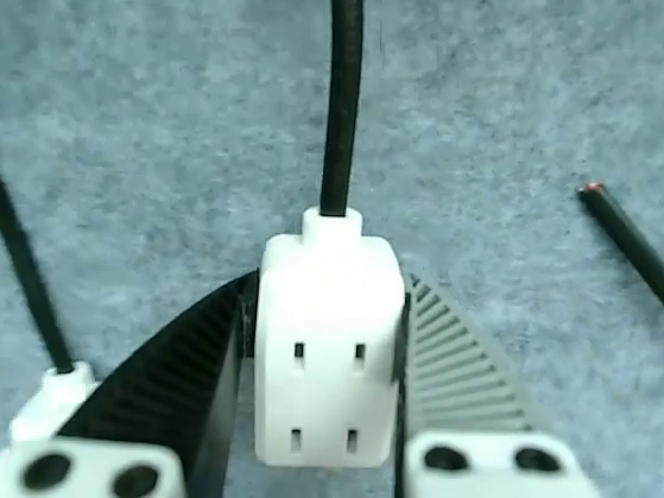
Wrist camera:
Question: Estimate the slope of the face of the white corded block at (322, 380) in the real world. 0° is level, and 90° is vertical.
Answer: 5 degrees

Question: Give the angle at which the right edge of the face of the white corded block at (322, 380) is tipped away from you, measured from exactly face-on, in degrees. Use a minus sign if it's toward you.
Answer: 3

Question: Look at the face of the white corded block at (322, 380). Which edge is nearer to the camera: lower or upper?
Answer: Upper

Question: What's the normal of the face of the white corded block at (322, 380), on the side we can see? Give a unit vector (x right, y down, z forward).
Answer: [0.06, 0.41, -0.91]

